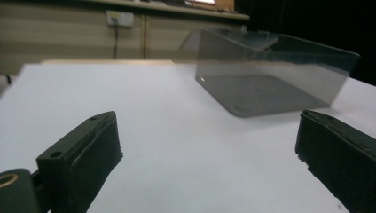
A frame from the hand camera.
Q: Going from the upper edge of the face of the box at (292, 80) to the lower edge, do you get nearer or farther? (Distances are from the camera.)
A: Farther.
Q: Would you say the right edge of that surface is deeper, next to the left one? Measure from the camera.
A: Yes.
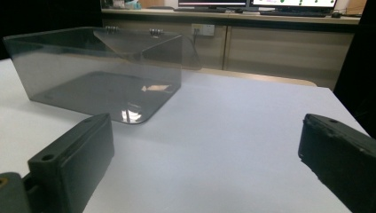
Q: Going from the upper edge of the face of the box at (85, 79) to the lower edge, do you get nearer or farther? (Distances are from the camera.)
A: Farther.
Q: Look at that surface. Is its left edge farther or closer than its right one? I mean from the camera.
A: Farther.
